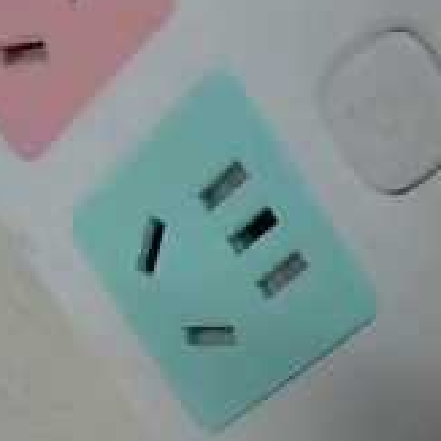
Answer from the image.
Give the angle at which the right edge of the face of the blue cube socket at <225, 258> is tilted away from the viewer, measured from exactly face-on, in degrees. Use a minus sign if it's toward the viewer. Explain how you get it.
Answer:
Normal (right, down, forward): [-0.59, 0.15, -0.79]
Result: -37
